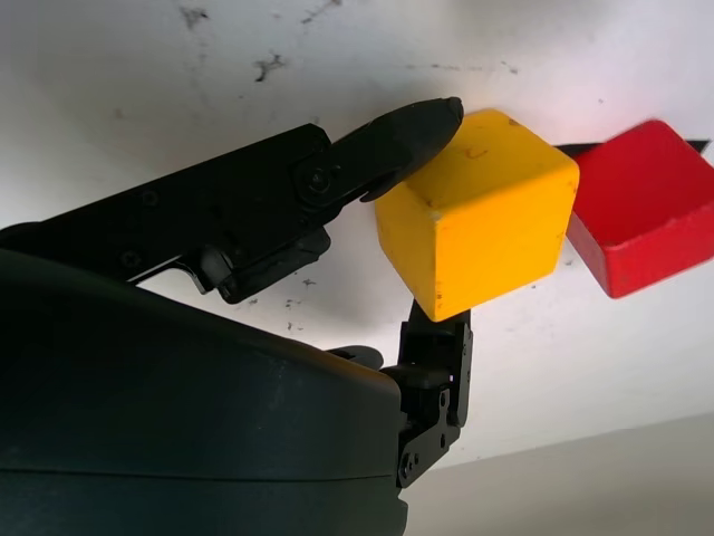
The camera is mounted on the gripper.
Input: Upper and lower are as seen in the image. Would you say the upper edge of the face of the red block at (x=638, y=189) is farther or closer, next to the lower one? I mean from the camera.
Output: Farther.
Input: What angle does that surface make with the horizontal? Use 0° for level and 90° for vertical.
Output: 89°.
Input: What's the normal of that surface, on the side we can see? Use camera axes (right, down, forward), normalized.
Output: [-0.49, -0.44, -0.75]
